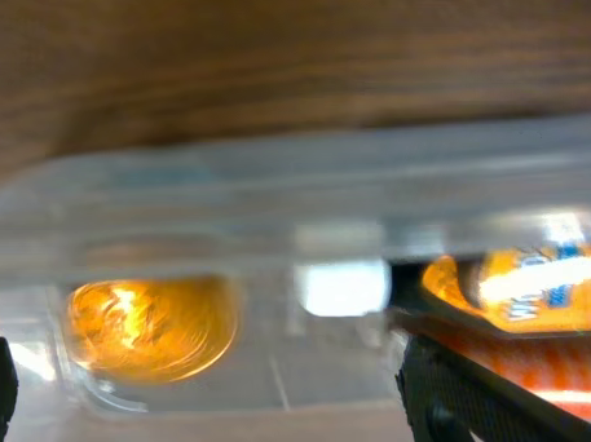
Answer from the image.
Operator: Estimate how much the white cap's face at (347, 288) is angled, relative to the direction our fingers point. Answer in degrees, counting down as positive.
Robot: -3
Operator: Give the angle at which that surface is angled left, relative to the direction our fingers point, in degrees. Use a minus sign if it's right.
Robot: 7
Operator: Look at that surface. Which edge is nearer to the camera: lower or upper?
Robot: upper
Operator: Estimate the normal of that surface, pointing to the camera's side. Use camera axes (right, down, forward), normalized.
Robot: (0.05, 0.42, -0.91)
